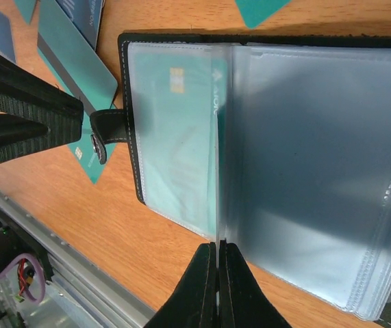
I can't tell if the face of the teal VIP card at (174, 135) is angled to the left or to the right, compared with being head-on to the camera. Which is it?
To the left.

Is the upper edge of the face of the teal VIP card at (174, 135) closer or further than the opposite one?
Closer.

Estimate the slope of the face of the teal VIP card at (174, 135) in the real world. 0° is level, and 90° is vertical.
1°.

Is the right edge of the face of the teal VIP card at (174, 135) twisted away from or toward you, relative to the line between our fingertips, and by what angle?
Toward me by 37°.

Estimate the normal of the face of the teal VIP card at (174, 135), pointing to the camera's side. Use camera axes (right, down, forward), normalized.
[-0.67, 0.32, -0.68]

